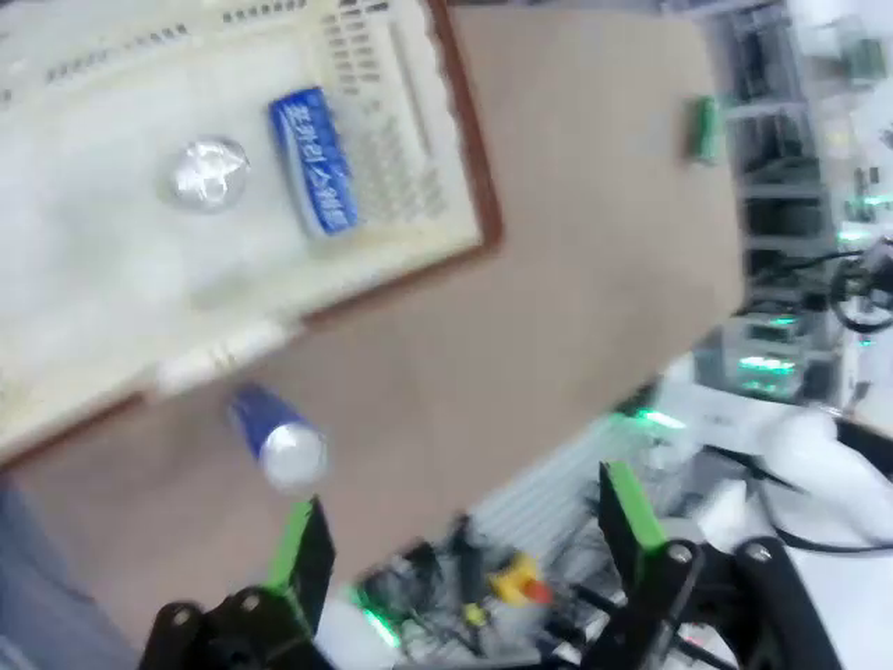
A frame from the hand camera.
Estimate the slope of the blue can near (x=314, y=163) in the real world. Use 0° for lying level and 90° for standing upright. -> 2 degrees
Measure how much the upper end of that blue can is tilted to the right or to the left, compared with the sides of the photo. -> 15 degrees left
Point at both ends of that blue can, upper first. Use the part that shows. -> (x=295, y=90) and (x=335, y=236)
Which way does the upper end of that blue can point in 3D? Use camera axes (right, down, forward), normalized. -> (-0.25, -0.92, -0.30)
